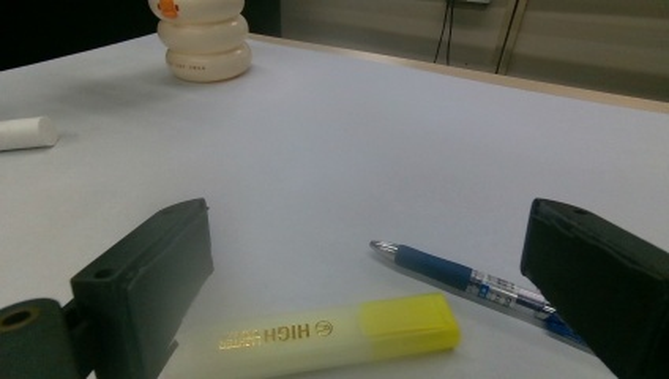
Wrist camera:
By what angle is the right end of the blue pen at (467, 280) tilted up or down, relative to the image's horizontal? 21 degrees down
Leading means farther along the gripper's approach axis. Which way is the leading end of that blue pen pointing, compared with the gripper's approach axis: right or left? left
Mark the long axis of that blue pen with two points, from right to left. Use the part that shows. (593, 329) and (370, 242)
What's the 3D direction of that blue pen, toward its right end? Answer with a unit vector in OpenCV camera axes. [0.88, 0.30, -0.37]
